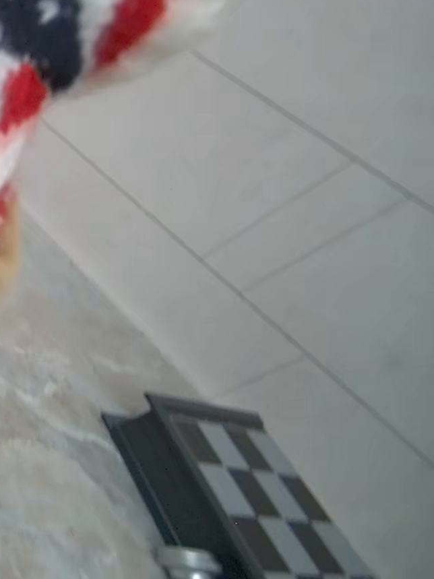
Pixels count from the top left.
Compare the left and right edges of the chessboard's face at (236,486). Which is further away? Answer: right
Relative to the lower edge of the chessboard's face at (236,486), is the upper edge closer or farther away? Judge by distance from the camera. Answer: farther away
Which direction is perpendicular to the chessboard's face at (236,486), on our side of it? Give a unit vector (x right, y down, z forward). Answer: x=0.75, y=-0.60, z=-0.30
